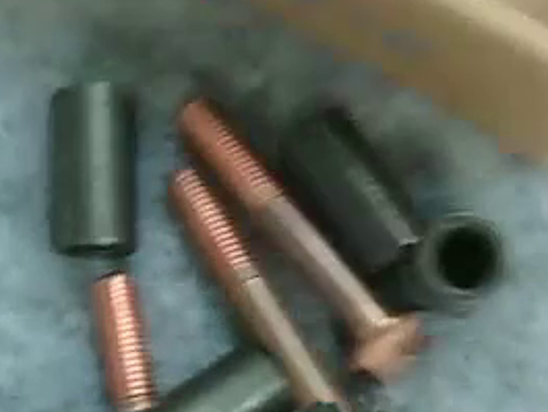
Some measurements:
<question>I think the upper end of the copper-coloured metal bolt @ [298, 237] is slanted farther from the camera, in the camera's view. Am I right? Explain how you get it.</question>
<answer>Ends: upper [184, 106]; lower [407, 364]
Axis, lower to upper (right, down, forward): [-0.61, -0.71, 0.34]
Result: Yes</answer>
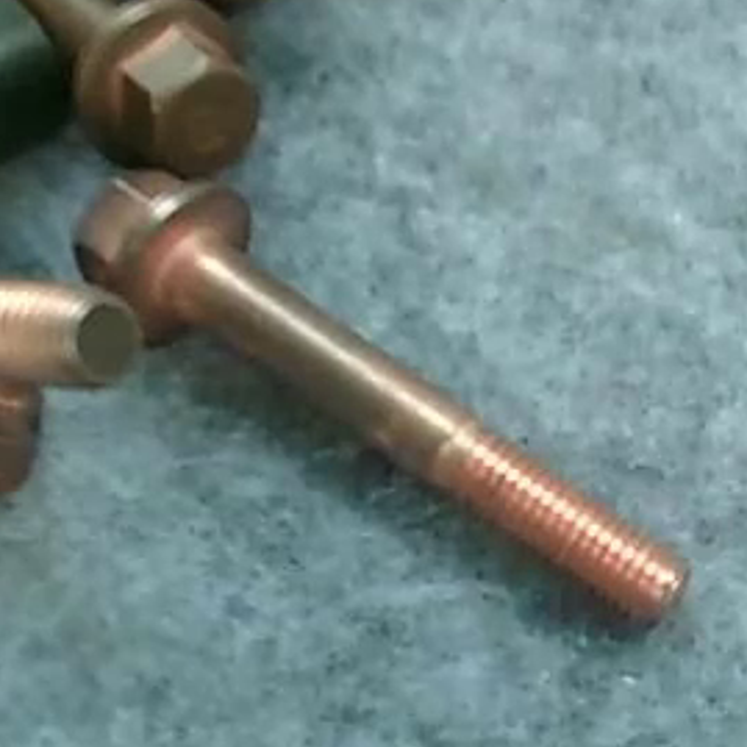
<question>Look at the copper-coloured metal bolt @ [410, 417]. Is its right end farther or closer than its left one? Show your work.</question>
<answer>Ends: right [674, 603]; left [99, 198]
Axis, left to right (right, down, forward): [0.77, 0.56, -0.30]
Result: Closer</answer>
